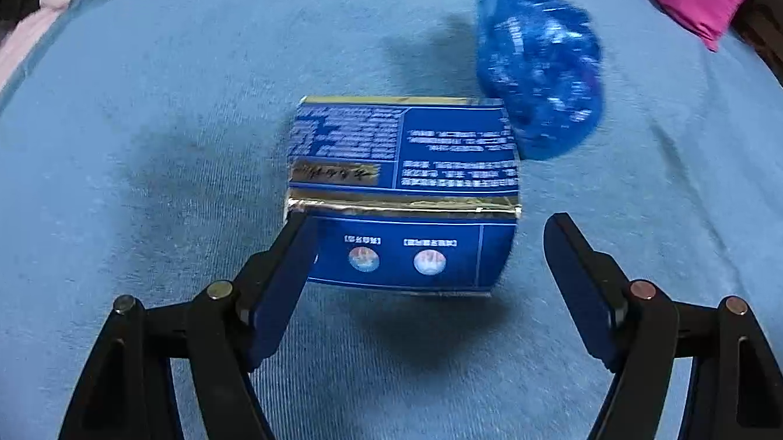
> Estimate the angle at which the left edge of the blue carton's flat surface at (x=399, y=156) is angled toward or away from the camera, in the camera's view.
3 deg away
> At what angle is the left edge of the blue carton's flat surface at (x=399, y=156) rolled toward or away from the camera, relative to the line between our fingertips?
0 deg
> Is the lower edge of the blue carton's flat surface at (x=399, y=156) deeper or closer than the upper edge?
closer
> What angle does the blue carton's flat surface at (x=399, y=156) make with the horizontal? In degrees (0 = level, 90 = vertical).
7 deg
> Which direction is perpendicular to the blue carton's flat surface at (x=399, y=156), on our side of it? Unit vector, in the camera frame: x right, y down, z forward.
[-0.07, -0.45, -0.89]
